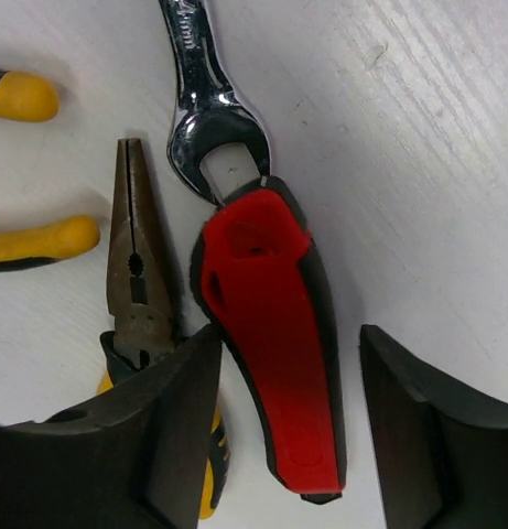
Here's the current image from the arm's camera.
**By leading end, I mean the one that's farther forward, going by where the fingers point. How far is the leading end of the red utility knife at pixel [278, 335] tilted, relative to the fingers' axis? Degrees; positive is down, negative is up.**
-75

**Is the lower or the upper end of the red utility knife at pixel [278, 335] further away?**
Lower

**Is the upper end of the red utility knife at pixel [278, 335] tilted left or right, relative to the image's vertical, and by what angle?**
Left by 16 degrees

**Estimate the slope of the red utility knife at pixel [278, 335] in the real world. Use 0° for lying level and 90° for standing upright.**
3 degrees

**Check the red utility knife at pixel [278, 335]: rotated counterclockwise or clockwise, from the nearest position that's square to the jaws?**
Counterclockwise

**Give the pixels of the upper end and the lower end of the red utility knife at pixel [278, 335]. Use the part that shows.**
[235, 184] and [326, 502]

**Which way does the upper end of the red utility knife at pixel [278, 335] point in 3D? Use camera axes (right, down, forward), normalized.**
x=-0.24, y=-0.83, z=-0.51

